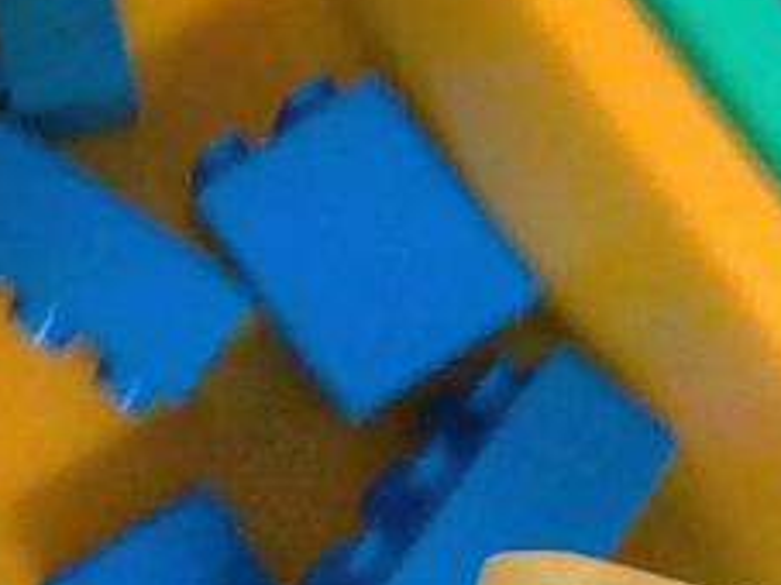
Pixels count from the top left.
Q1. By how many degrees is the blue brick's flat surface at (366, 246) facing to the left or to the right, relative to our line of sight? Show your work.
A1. Normal (right, down, forward): (0.13, -0.09, -0.99)
Result: 7° right

